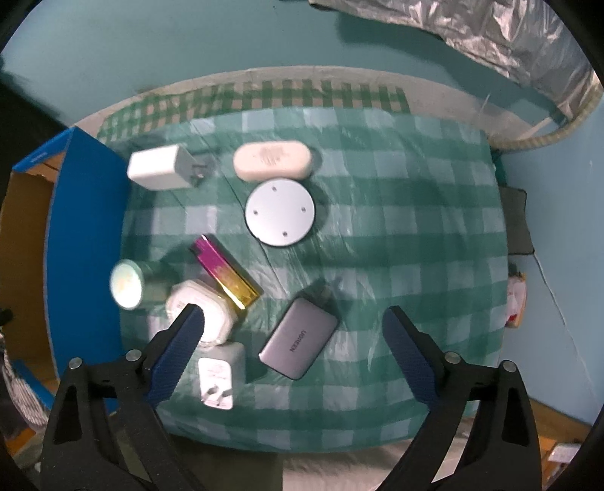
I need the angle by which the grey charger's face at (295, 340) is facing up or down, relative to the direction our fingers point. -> Up by 21°
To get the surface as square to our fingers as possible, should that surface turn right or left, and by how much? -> Turn it right by 1°
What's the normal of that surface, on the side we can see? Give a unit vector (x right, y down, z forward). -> (0.02, -0.10, -0.99)
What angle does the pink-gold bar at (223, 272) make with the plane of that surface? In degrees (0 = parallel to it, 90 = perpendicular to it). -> 0°
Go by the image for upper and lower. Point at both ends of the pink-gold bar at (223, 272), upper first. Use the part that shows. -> (196, 239) and (251, 304)
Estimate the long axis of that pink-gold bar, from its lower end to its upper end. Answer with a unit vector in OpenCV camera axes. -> (-0.69, -0.72, 0.06)
